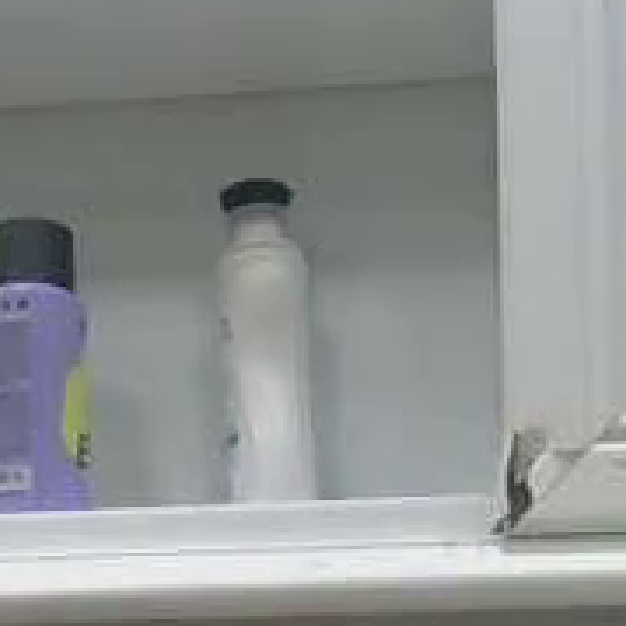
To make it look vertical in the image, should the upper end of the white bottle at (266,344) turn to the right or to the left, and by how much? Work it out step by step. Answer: Ends: upper (260,179); lower (272,500)
Result: Turn it 2° to the right
